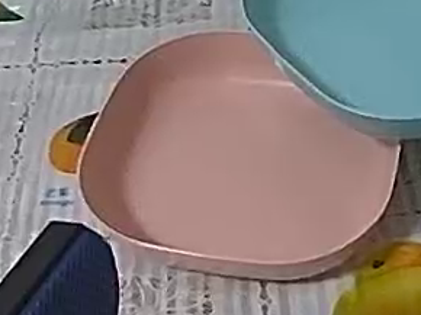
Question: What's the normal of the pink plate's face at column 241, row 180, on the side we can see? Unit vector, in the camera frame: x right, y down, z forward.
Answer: x=-0.20, y=-0.64, z=-0.74

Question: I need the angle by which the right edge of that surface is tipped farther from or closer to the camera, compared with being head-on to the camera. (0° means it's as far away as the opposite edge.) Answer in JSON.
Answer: {"direction": "closer", "degrees": 13}

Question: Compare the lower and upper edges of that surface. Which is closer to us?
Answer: lower

